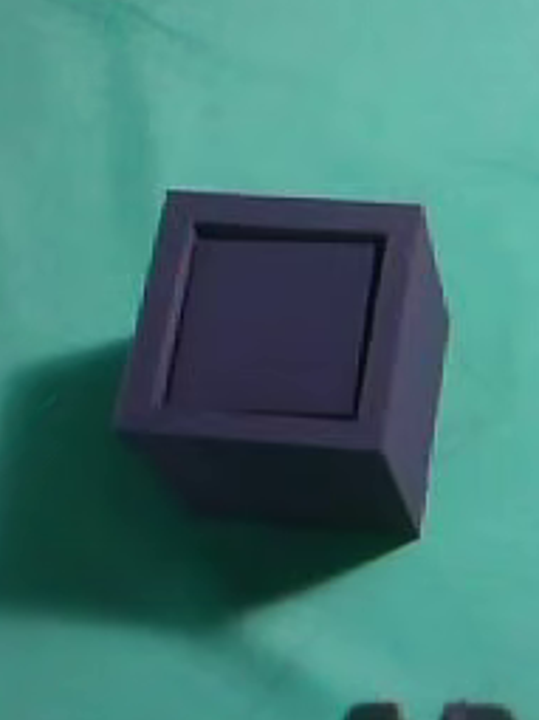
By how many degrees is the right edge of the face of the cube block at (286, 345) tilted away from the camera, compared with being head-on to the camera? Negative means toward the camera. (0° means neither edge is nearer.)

-16

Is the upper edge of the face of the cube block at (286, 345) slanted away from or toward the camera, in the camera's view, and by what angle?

away by 27°

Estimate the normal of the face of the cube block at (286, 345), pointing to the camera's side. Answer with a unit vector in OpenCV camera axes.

[-0.25, -0.43, -0.87]

